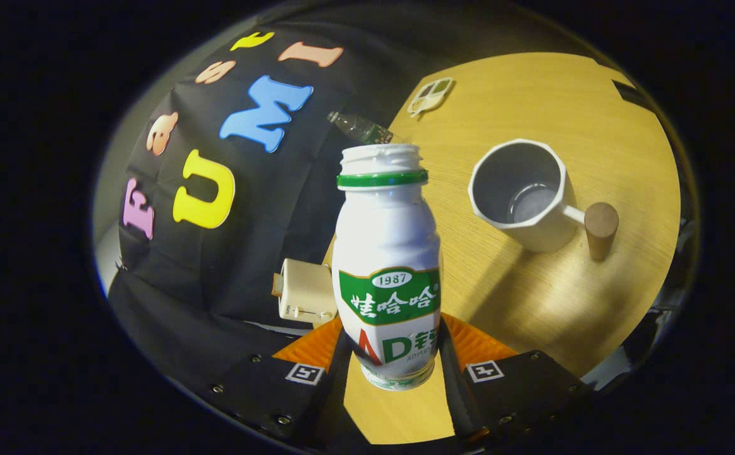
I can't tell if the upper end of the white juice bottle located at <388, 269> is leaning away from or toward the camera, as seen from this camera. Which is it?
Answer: Toward.
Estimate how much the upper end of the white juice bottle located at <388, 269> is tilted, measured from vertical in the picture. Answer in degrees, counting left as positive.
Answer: 5
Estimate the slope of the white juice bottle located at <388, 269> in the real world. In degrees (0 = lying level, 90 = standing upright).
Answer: 25°.
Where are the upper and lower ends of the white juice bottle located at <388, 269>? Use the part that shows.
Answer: <380, 144> and <400, 390>
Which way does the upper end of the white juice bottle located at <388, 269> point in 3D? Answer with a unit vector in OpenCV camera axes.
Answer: (-0.07, -0.99, -0.13)
